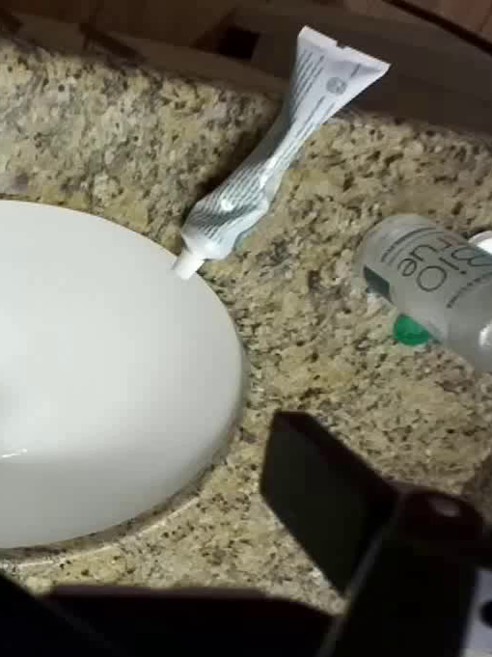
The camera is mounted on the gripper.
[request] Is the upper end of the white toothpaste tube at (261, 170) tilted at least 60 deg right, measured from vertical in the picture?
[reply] no
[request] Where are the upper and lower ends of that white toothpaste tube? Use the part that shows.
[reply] (356, 47) and (179, 276)
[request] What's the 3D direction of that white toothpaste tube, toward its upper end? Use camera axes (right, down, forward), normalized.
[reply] (0.60, -0.76, -0.25)
